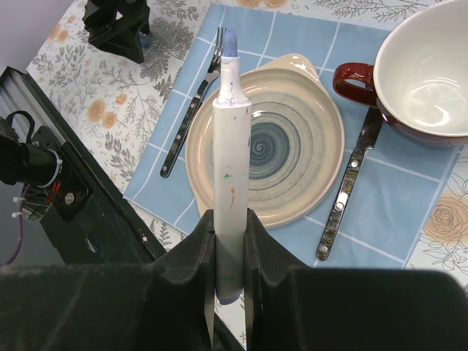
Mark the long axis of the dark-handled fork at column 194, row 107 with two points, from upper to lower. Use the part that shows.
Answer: column 230, row 31 and column 162, row 176
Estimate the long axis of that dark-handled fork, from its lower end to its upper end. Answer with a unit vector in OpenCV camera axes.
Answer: x=0.41, y=-0.91, z=0.07
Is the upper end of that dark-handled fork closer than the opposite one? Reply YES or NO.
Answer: NO
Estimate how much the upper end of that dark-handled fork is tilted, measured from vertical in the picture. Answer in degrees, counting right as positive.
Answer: 25
